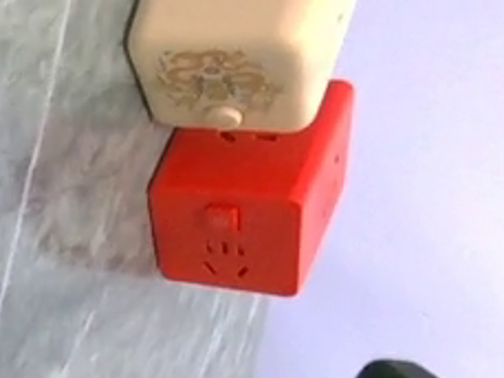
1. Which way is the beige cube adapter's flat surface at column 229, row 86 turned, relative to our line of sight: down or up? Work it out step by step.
Normal (right, down, forward): (-0.22, 0.84, -0.49)
Result: Down.
